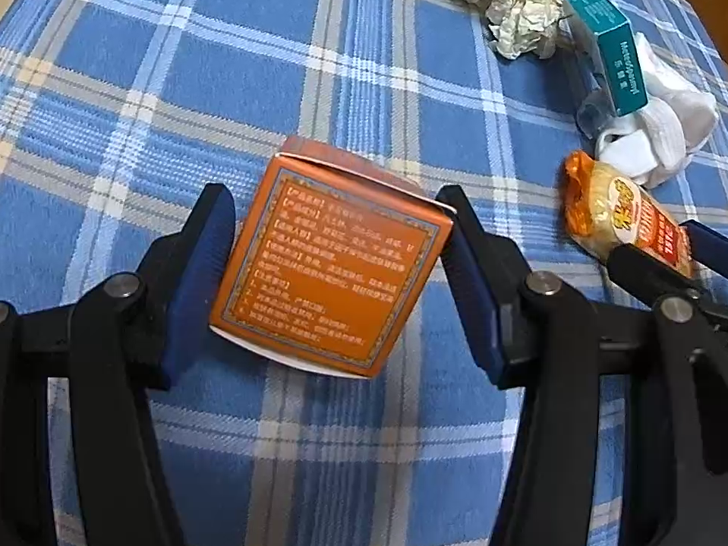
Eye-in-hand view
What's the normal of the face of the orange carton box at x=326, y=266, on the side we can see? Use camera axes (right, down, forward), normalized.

[0.10, 0.33, -0.94]

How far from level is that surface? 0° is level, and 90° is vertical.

36 degrees

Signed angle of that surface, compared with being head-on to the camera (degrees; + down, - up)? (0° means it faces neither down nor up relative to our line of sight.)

18

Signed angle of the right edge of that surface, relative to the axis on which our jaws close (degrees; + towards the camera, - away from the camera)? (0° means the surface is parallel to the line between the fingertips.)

-2

